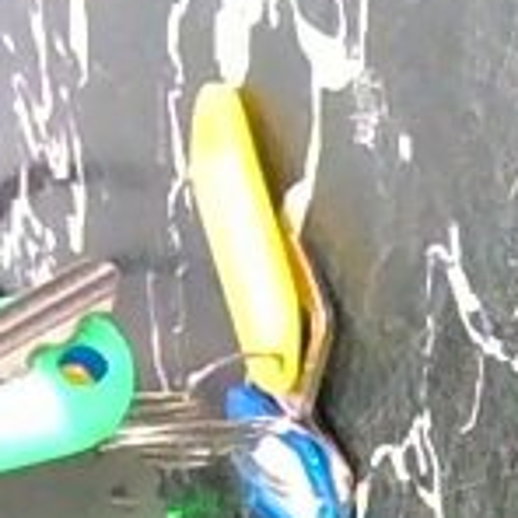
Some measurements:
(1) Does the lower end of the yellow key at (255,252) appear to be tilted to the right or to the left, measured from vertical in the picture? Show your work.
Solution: Ends: lower (308,406); upper (199,87)
Result: to the right
